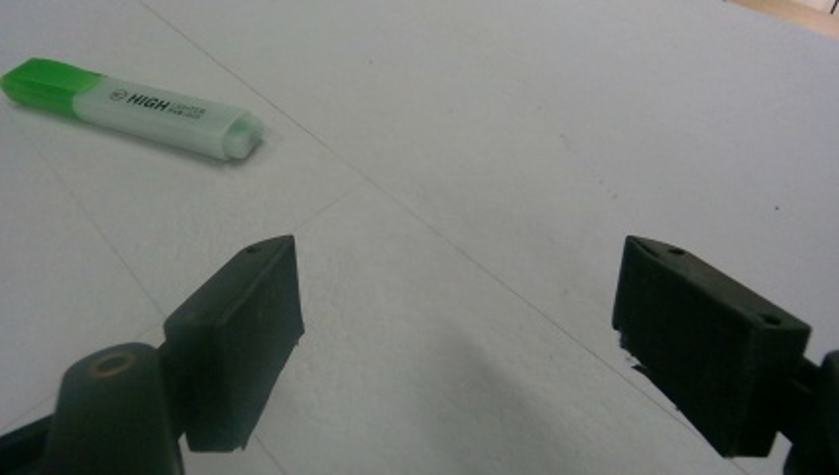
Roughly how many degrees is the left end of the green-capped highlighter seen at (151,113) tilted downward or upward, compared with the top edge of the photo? 16° up
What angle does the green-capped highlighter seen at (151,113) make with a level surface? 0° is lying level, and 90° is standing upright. 1°
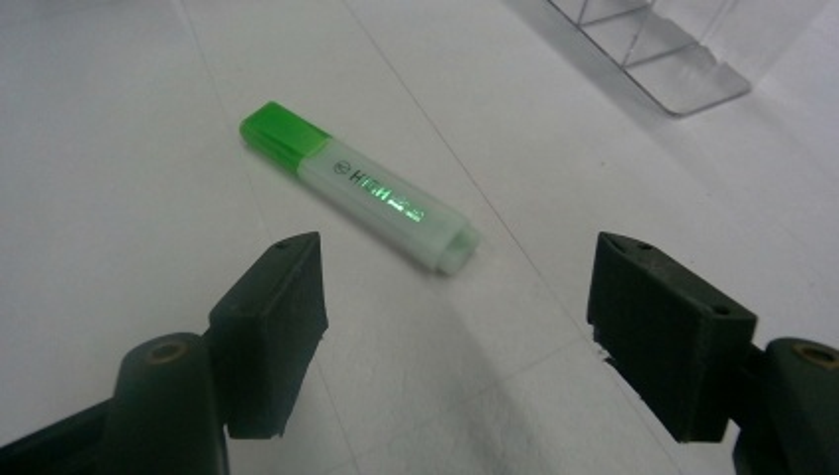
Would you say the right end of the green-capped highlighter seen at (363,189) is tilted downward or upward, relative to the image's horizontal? down
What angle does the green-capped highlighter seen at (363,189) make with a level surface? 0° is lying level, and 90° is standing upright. 1°
